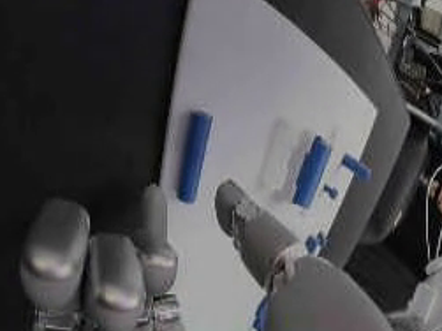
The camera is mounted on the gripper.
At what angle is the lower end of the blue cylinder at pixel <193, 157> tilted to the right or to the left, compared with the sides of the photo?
10° to the left.
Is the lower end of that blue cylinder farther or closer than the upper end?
Farther.
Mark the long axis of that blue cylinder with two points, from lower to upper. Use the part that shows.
<185, 202> and <202, 111>
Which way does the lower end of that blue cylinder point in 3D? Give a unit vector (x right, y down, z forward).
(-0.26, 0.93, 0.27)
